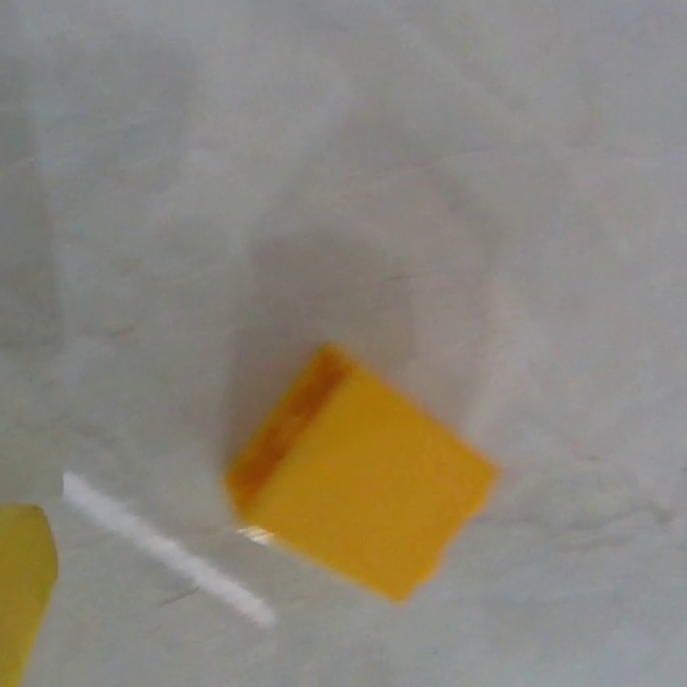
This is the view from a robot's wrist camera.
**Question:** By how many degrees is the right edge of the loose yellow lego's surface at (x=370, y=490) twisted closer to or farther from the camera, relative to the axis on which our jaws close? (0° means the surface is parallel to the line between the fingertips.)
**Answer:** farther by 23 degrees

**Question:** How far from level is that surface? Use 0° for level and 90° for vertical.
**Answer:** 0 degrees

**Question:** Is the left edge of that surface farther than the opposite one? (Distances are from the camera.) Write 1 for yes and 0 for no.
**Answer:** 0

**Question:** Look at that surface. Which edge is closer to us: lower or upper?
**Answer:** upper

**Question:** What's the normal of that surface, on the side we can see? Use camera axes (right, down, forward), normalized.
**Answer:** (0.35, 0.30, -0.89)

